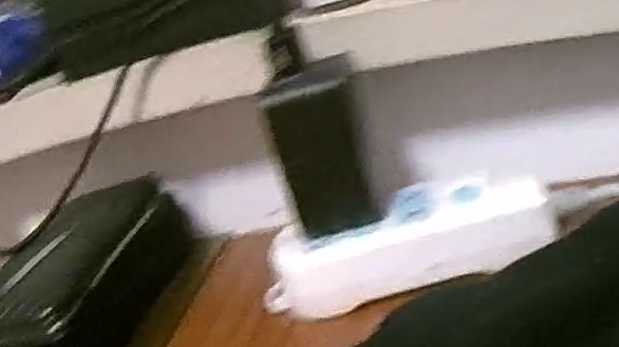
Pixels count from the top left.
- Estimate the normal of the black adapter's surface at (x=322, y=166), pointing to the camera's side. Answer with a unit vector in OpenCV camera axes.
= (-0.09, 0.38, -0.92)
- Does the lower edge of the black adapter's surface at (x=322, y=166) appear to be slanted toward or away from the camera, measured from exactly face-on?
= Away
